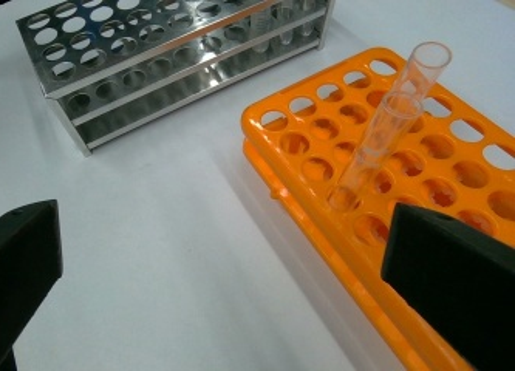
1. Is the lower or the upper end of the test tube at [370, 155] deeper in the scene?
Lower.
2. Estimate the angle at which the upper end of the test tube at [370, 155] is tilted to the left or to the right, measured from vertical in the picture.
32 degrees right.
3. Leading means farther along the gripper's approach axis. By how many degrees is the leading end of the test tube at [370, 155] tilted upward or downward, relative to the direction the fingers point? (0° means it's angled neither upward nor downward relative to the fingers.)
53 degrees down.
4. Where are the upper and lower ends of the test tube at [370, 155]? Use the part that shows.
[408, 93] and [335, 210]
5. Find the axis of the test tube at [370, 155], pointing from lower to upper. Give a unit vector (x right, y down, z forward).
x=0.13, y=-0.57, z=-0.81
